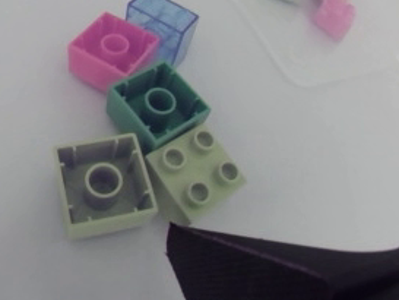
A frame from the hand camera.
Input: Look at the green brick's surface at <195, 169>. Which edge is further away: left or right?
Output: the right edge
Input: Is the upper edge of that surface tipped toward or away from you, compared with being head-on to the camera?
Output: away from me
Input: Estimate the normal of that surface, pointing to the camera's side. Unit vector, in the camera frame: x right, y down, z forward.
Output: [0.29, -0.47, -0.83]
